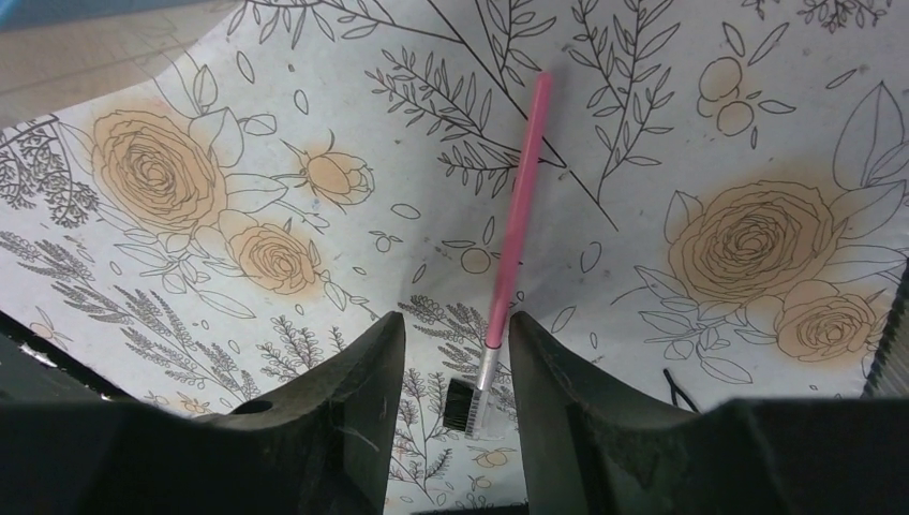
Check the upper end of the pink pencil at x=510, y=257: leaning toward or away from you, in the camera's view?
Toward me
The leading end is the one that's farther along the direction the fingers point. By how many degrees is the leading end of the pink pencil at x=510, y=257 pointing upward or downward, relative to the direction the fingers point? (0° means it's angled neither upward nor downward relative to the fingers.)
75° upward
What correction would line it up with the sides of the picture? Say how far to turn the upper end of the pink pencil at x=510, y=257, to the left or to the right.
Turn it 11° to the left
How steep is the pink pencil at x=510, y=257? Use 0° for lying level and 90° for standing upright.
0°
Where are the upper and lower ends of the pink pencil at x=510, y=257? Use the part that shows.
x=547, y=72 and x=473, y=437
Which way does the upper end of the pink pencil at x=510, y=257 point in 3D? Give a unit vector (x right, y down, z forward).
(0.10, -0.82, -0.56)
